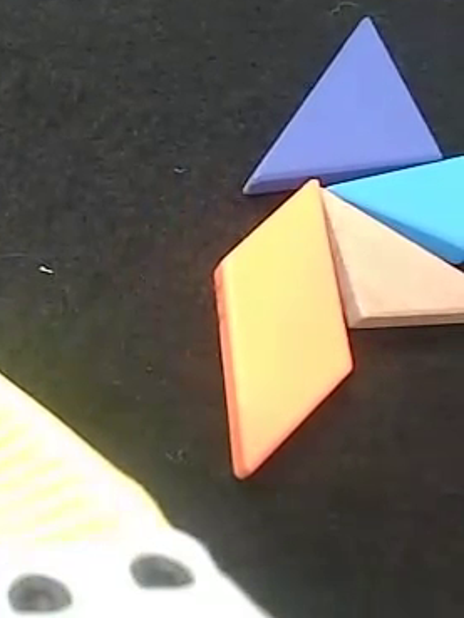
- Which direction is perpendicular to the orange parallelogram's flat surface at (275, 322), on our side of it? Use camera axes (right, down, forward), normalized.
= (0.27, -0.37, -0.89)
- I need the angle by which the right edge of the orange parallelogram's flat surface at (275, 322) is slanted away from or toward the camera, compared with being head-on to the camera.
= Away by 19 deg.
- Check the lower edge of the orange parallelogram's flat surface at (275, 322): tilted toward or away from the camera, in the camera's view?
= Toward.
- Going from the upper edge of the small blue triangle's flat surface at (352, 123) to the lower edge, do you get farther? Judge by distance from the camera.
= No.
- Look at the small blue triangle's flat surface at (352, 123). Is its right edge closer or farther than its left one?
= Farther.
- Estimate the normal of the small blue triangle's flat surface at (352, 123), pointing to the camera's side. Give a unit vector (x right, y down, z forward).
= (0.19, -0.37, -0.91)
